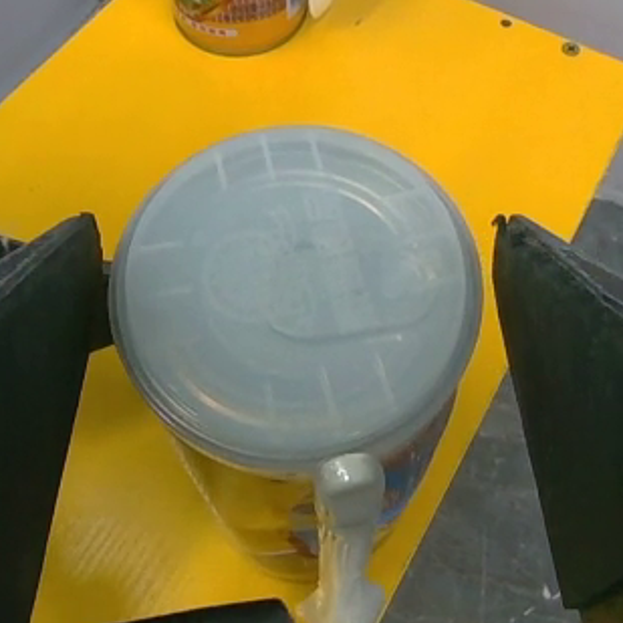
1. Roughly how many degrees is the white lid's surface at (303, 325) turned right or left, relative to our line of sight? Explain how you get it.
Normal (right, down, forward): x=-0.03, y=-0.36, z=-0.93
Result: 3 degrees left.
